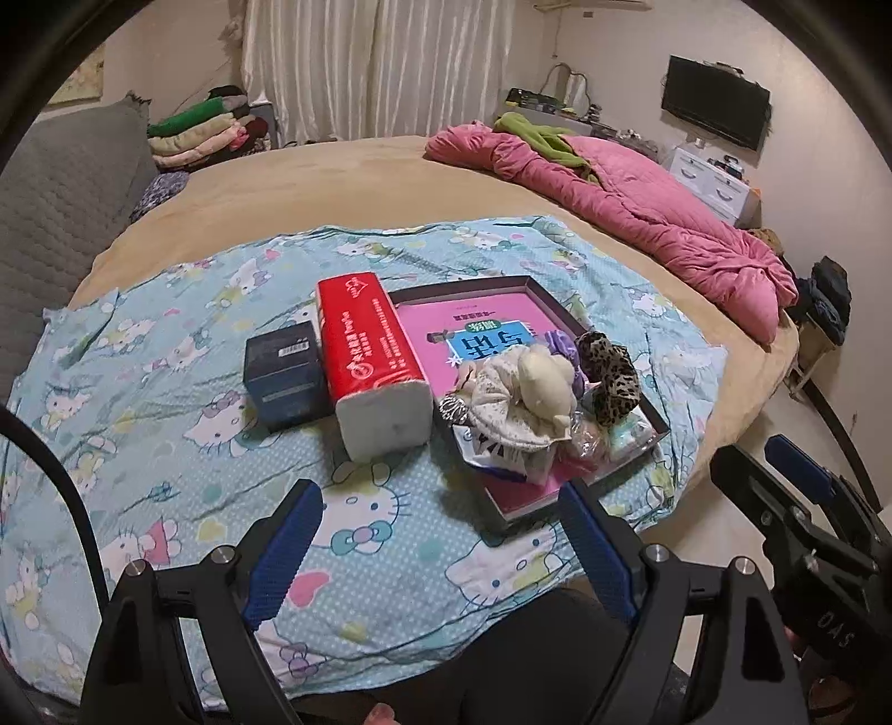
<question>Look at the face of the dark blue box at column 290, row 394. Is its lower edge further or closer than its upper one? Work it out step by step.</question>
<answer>Normal (right, down, forward): x=0.39, y=0.54, z=-0.74
Result: further</answer>
